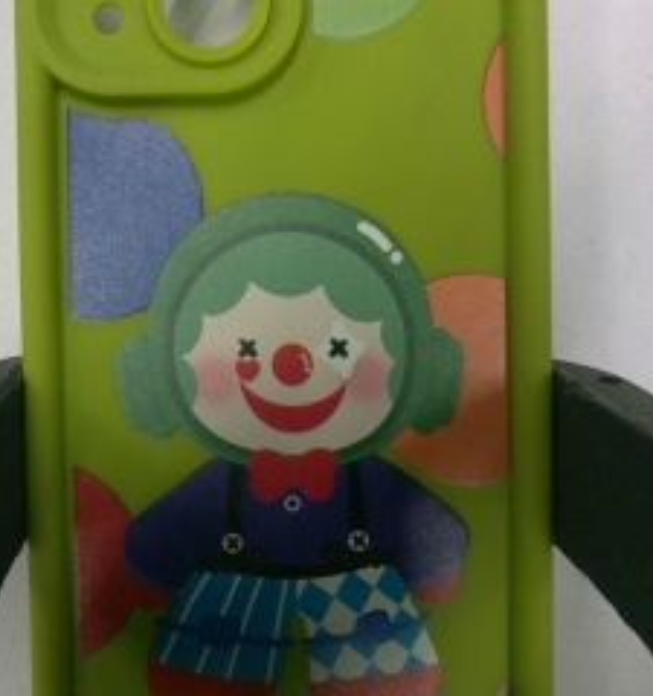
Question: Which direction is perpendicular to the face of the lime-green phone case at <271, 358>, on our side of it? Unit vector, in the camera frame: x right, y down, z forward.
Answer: x=0.12, y=0.03, z=-0.99

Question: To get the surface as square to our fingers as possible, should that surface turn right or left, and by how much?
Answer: Turn it 2° right.

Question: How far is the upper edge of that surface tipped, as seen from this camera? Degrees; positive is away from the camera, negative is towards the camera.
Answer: -3

